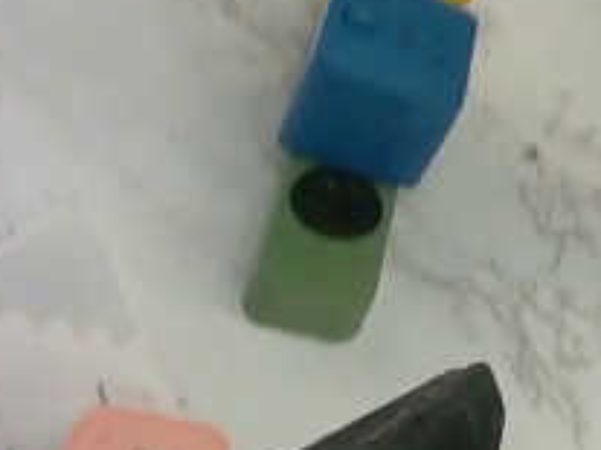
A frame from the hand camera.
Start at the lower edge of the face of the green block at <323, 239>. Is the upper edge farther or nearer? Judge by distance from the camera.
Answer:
farther
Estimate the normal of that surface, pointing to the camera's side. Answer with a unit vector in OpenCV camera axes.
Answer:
[0.17, -0.53, -0.83]
